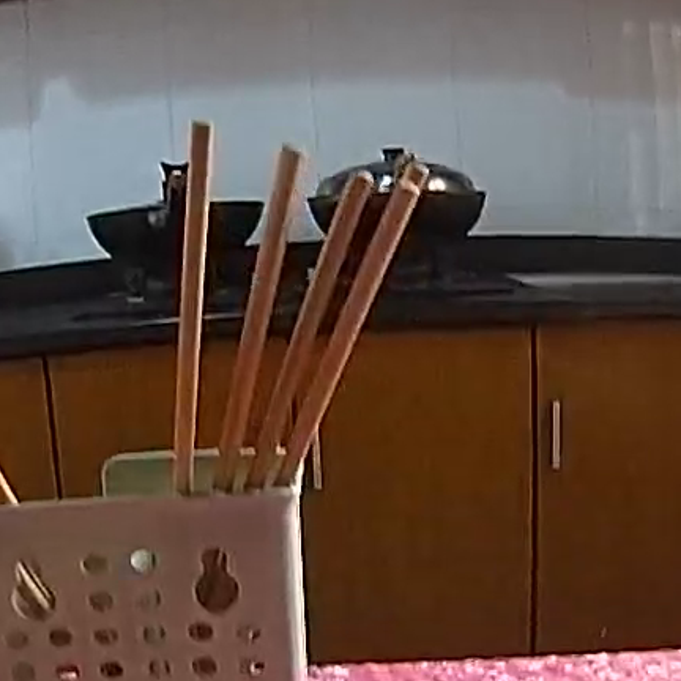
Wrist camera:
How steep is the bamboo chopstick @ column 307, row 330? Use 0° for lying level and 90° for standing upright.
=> 60 degrees.
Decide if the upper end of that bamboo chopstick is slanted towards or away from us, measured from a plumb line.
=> Towards.
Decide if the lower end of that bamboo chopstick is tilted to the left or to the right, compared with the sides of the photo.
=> Left.
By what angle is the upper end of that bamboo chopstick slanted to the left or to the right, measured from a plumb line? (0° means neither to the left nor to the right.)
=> 20 degrees right.
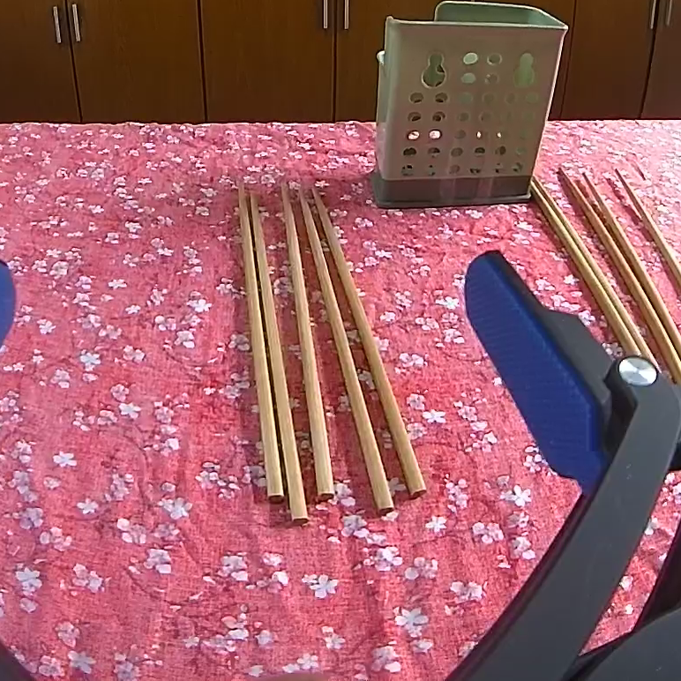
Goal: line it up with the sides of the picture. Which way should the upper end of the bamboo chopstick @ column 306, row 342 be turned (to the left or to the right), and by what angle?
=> Turn it 8 degrees right.
